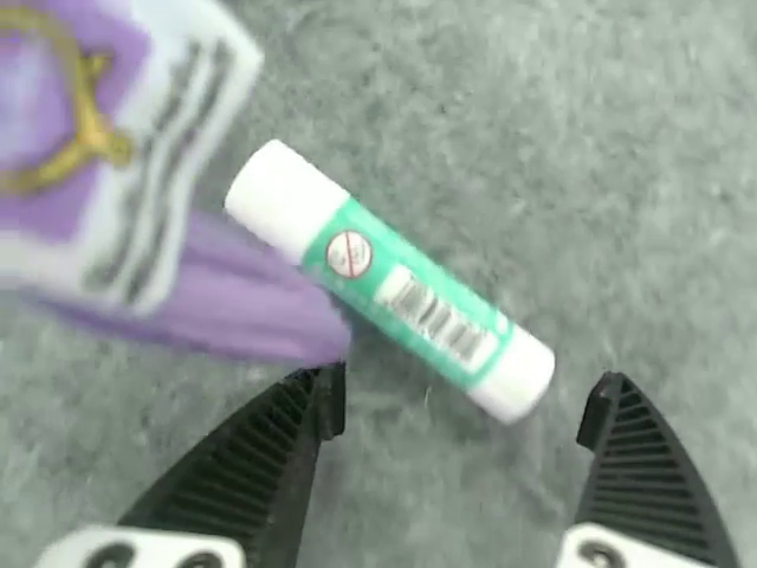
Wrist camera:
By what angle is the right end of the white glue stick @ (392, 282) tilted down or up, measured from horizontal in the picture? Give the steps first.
Ends: right (542, 396); left (242, 168)
Result: 37 deg down
